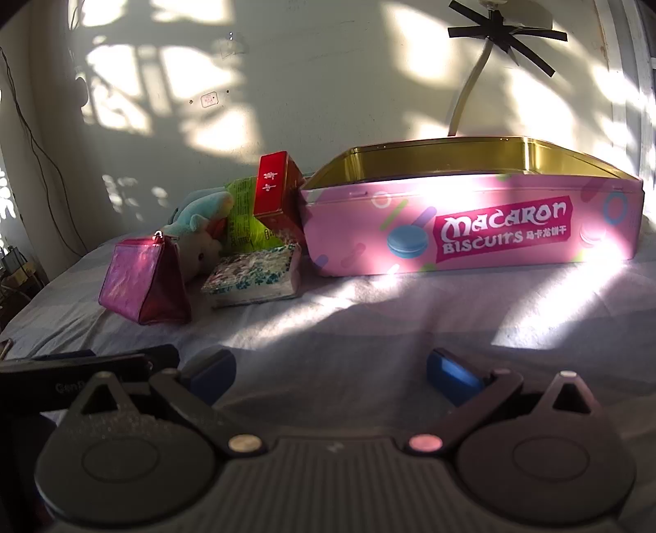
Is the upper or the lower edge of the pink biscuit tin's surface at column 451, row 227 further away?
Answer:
lower
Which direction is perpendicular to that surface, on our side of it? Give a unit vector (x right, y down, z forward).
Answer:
x=-0.21, y=0.49, z=-0.84
